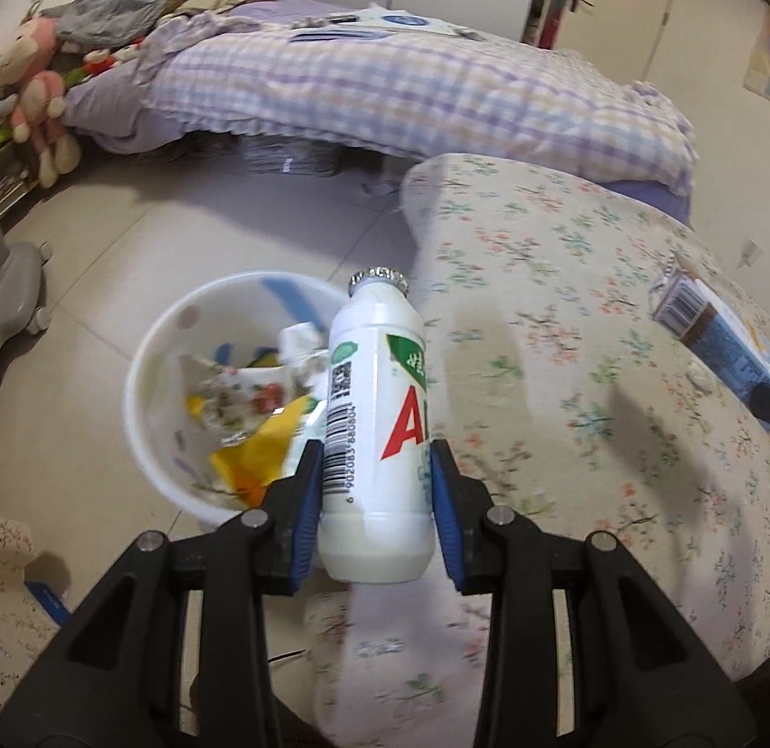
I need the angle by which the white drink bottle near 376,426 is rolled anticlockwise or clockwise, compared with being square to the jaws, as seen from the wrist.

1° clockwise

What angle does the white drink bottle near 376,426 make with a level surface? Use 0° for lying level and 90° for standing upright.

4°

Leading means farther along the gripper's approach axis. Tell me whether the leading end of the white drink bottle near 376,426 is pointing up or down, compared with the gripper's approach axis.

up

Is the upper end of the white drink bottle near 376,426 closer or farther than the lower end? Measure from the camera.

farther

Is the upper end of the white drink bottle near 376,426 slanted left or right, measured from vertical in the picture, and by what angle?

0°

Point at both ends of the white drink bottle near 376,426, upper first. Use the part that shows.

377,267 and 375,583

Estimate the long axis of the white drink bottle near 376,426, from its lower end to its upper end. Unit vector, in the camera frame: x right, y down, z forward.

(0.00, -0.91, 0.42)

